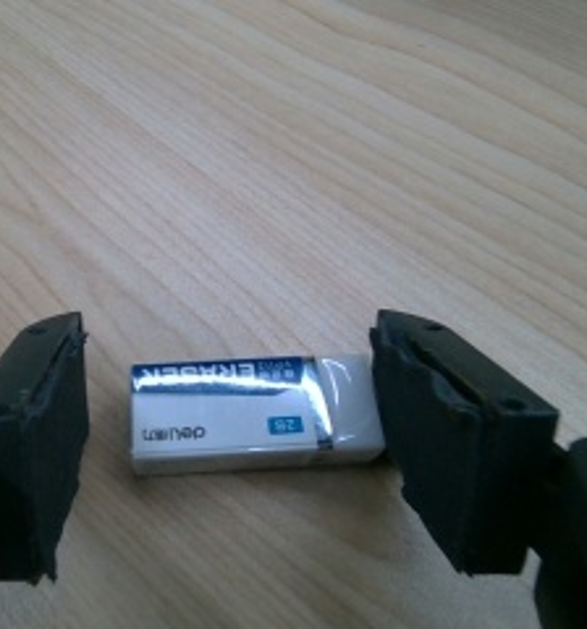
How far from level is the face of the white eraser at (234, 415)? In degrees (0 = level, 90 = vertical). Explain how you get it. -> Normal (right, down, forward): x=0.18, y=-0.47, z=-0.87
Up: x=0.17, y=-0.50, z=-0.85
Result: 3 degrees
